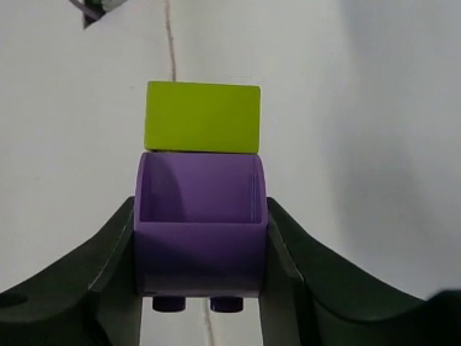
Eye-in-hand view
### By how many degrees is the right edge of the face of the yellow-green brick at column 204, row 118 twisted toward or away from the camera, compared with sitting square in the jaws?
away from the camera by 3°

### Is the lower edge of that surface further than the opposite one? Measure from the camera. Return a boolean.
false

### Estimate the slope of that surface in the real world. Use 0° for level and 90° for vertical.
40°

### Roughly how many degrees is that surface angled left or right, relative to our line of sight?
right by 3°

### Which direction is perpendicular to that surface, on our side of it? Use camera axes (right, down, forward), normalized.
[0.10, -0.10, -0.99]

